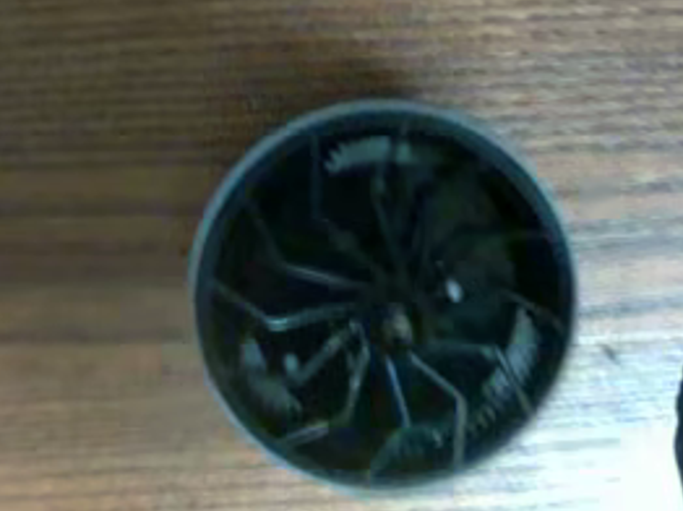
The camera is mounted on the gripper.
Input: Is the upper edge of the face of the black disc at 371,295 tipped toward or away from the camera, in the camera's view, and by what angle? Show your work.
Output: Normal (right, down, forward): (0.04, 0.09, -1.00)
Result: toward by 8 degrees
